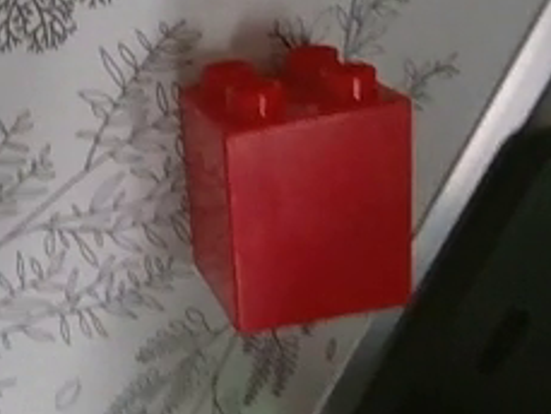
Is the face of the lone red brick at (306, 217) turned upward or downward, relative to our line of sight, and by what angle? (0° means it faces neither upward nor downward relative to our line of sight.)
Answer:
21° downward
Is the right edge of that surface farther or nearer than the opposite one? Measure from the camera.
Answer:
farther
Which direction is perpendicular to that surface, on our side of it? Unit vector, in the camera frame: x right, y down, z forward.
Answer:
x=0.30, y=0.34, z=-0.89
